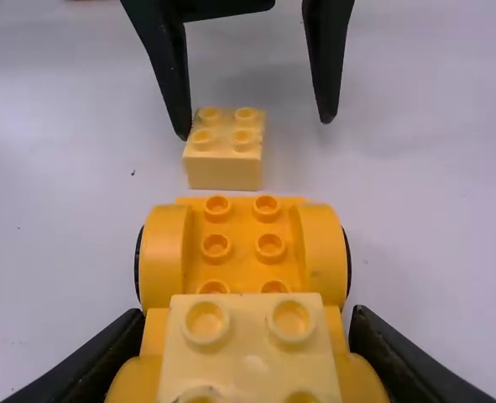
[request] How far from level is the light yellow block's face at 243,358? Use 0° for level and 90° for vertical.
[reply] 3 deg
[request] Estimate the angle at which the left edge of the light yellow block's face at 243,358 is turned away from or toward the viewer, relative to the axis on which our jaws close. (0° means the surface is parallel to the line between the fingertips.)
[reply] 1 deg toward the viewer
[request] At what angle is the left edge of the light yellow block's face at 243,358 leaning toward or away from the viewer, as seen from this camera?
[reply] 0 deg
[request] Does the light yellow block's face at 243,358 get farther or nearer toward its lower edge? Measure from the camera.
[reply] nearer
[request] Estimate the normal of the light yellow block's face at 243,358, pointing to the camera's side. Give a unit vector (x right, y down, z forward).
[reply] [0.00, -0.67, -0.74]
